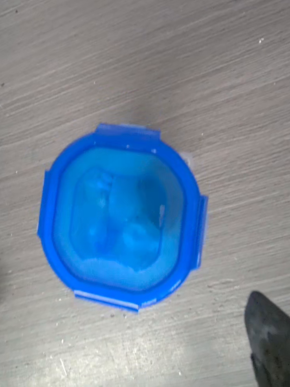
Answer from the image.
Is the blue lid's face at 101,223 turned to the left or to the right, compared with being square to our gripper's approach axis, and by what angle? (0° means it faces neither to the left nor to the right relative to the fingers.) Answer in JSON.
{"direction": "left", "degrees": 8}
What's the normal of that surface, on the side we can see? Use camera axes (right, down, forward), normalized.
x=-0.02, y=0.05, z=-1.00
